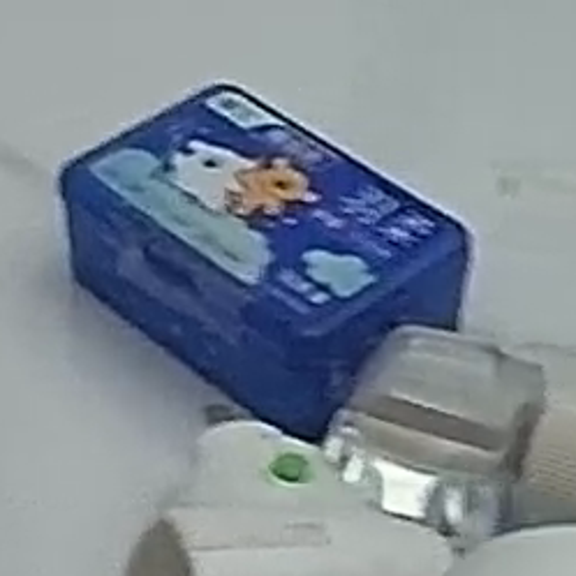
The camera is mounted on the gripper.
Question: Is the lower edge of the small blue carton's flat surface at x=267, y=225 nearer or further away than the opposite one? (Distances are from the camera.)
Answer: nearer

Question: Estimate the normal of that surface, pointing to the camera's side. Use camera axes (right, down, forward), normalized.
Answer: x=0.00, y=-0.75, z=-0.67

